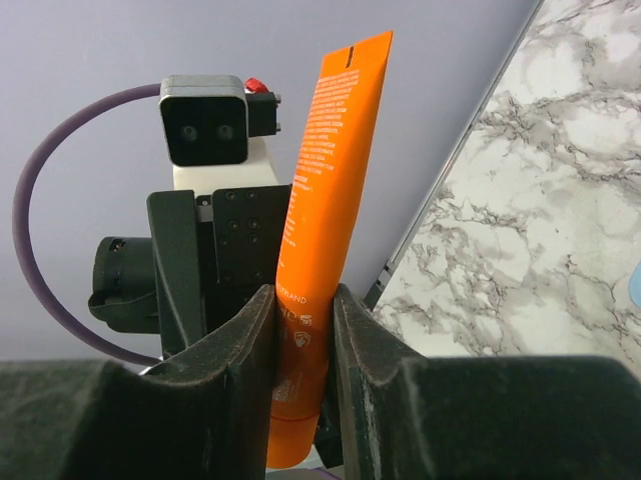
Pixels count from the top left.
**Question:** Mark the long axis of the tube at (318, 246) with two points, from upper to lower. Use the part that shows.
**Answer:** (355, 25) and (281, 469)

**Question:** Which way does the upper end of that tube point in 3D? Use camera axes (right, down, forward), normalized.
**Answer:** [0.16, -0.98, -0.11]

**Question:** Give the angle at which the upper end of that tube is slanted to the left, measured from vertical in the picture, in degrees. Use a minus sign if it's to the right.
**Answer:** -10

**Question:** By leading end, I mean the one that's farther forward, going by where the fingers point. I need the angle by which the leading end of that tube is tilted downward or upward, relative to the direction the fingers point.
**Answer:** 47° upward.

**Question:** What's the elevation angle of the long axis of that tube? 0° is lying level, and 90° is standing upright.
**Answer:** 14°.

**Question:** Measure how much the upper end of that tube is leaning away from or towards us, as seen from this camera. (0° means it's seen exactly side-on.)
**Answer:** 10° towards us.

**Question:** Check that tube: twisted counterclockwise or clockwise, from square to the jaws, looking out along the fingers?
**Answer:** Clockwise.

